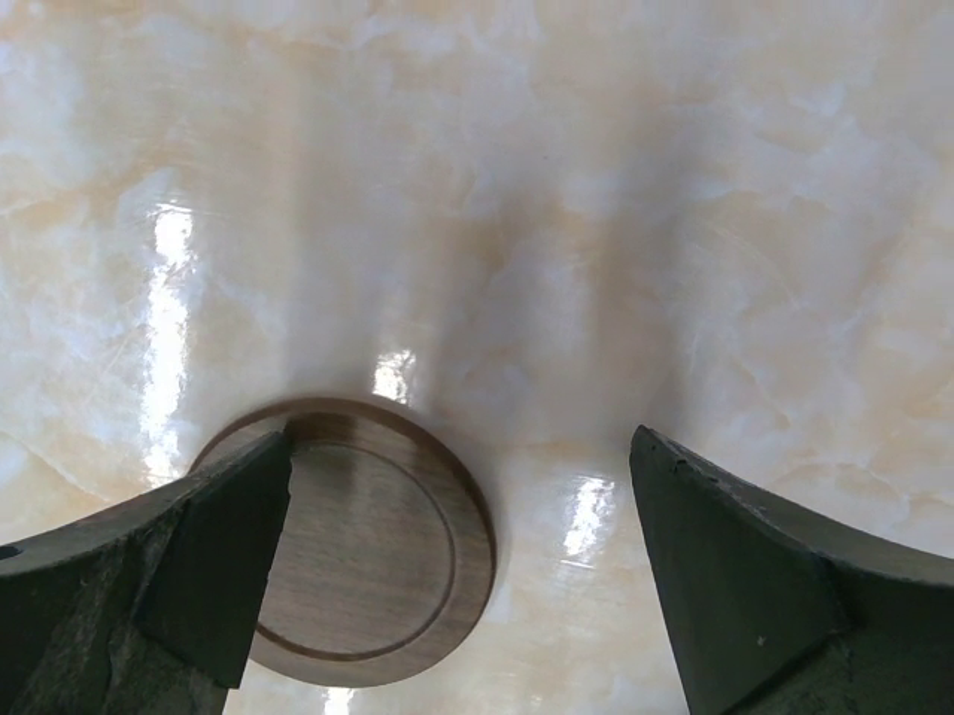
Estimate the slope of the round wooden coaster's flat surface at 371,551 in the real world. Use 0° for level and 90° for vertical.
0°
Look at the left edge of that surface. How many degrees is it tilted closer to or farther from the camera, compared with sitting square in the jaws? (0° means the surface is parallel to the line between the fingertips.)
4° farther
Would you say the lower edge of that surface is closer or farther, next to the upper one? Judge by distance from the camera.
farther
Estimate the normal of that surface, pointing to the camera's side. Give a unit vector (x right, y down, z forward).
[-0.06, 0.28, -0.96]
